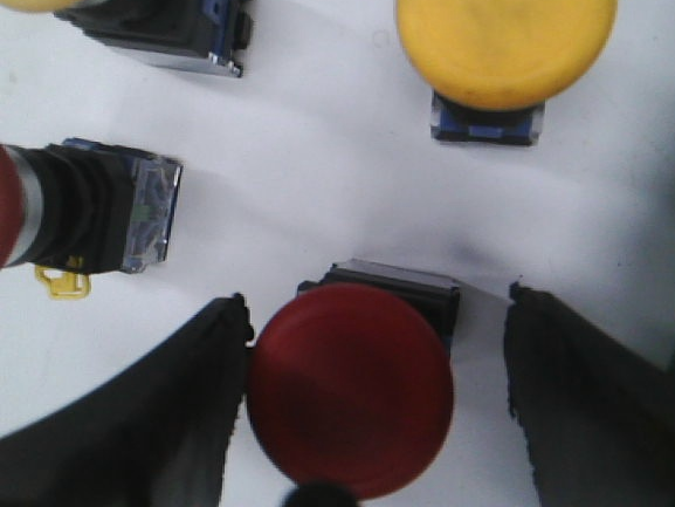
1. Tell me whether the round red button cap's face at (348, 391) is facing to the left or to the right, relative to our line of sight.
To the left
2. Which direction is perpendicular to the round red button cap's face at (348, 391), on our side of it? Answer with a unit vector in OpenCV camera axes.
x=-0.20, y=0.05, z=-0.98
